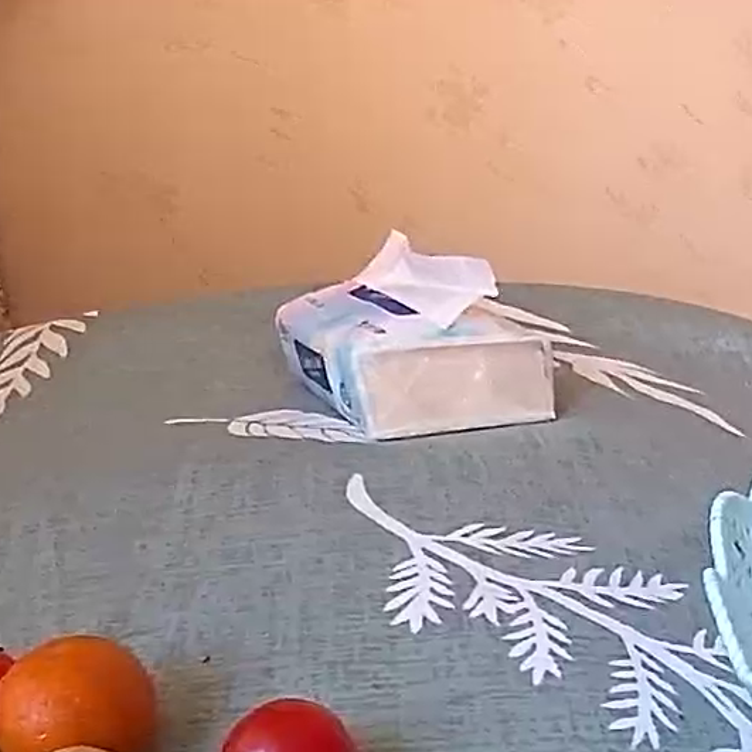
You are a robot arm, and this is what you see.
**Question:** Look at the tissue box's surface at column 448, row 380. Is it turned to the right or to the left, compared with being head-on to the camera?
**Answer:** right

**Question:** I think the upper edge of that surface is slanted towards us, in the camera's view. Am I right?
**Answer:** yes

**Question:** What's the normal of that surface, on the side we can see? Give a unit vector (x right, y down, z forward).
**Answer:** (0.31, 0.18, -0.93)

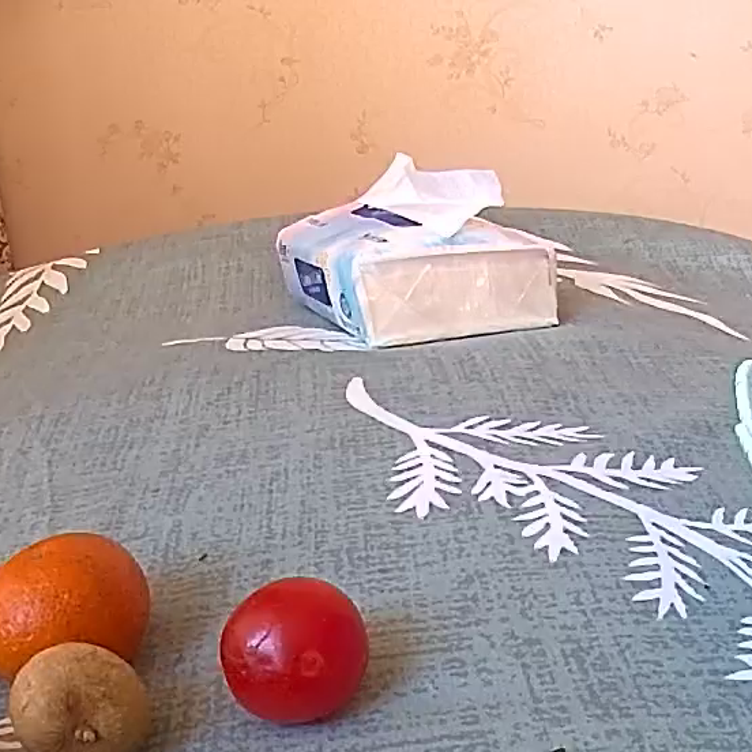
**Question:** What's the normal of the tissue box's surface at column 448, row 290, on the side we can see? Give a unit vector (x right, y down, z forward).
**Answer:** (0.32, 0.20, -0.93)

